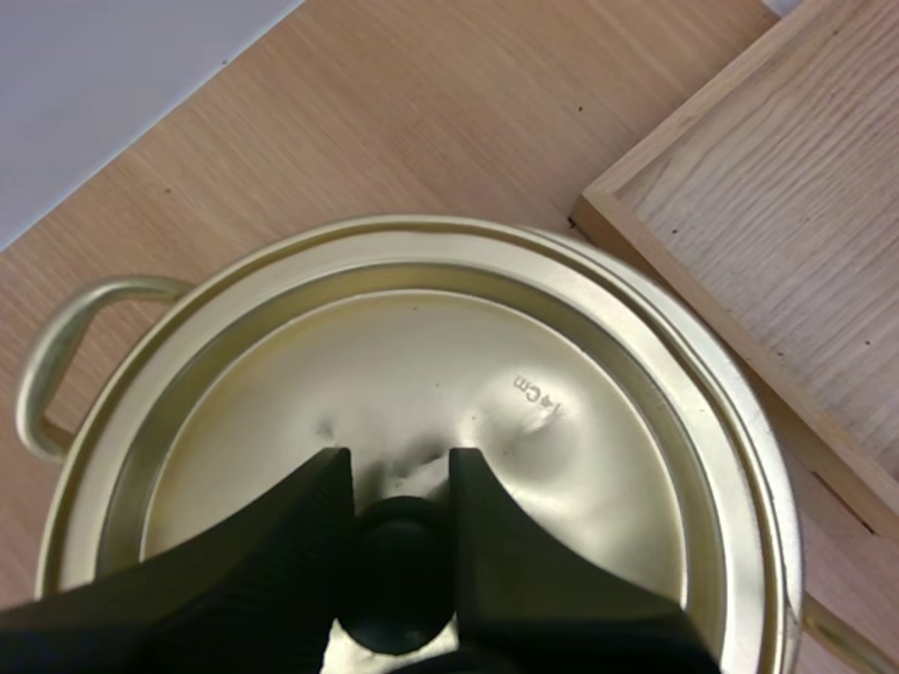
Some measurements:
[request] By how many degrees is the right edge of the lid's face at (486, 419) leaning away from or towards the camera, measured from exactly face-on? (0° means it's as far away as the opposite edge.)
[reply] 0°
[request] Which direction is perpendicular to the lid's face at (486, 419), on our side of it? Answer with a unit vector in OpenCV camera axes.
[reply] [-0.06, -0.13, -0.99]
